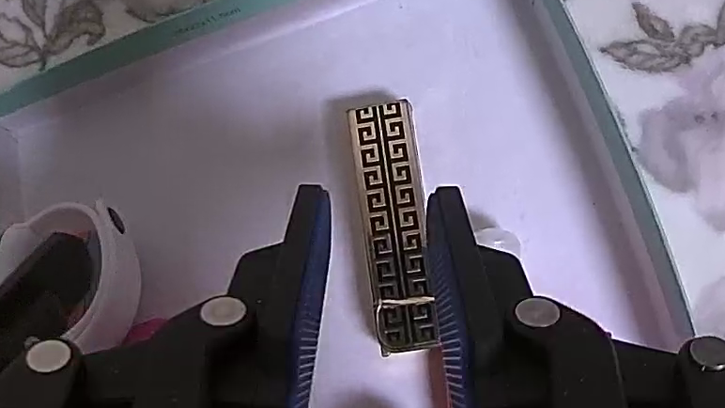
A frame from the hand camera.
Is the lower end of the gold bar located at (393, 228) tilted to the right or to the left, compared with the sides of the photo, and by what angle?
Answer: 7° right.
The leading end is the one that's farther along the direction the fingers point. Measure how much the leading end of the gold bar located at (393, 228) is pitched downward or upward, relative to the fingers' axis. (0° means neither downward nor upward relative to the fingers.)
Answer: 52° up.
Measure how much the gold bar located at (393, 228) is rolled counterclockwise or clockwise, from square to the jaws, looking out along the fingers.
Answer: 8° CCW.
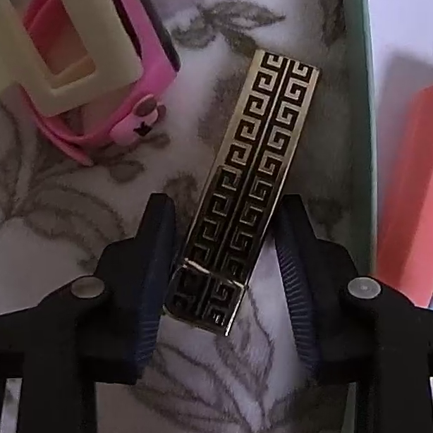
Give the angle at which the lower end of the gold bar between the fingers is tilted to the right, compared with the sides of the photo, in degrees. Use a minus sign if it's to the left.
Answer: -20
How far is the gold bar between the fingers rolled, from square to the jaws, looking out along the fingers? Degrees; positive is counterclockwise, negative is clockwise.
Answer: -23
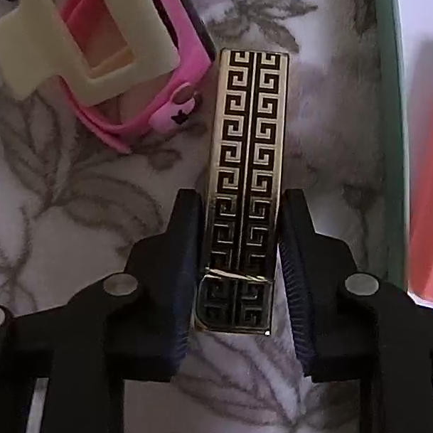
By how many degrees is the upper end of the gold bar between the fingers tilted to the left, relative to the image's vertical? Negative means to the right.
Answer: -5
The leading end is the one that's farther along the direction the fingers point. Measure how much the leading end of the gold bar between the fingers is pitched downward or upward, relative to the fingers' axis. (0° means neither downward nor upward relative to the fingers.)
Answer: 55° up.
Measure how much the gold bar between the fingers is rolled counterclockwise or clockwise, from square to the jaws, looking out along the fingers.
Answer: 6° CW.
